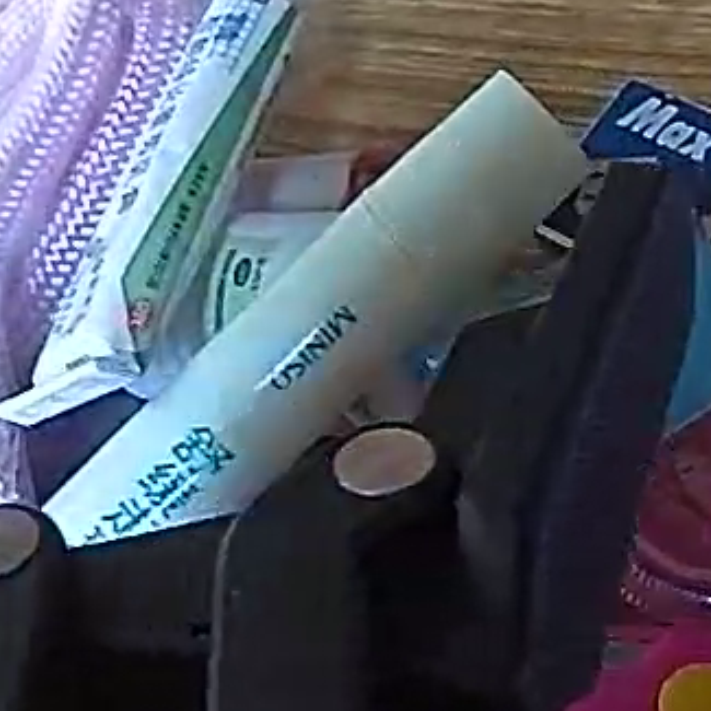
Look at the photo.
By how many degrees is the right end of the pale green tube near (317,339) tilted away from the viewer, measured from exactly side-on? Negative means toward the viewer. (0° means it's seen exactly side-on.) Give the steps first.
Ends: right (560,121); left (81,556)
Axis, left to right (right, down, forward): x=0.74, y=-0.67, z=-0.07
Result: -5
